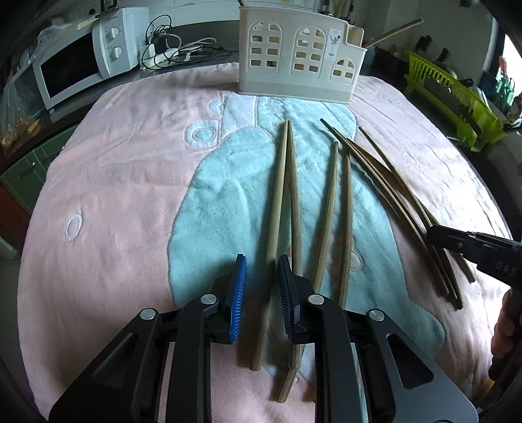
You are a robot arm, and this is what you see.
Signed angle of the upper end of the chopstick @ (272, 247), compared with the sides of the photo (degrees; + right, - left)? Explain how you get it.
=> Ends: upper (284, 120); lower (257, 371)
Result: 6
